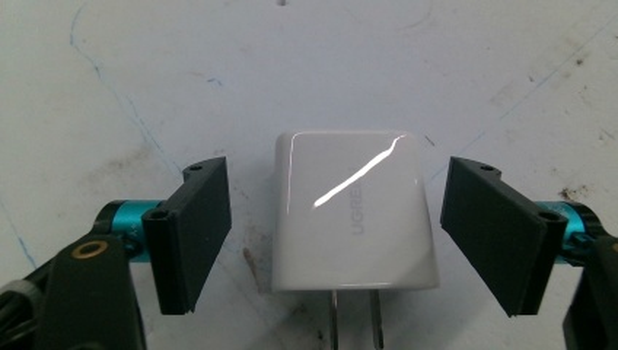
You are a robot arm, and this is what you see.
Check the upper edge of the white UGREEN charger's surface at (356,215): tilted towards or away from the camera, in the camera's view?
away from the camera
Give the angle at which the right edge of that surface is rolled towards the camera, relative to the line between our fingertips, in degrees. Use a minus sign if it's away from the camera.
-2
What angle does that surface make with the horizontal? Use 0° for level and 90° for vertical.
0°
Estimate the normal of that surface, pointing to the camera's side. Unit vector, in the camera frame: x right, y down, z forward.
[0.04, -0.38, -0.93]
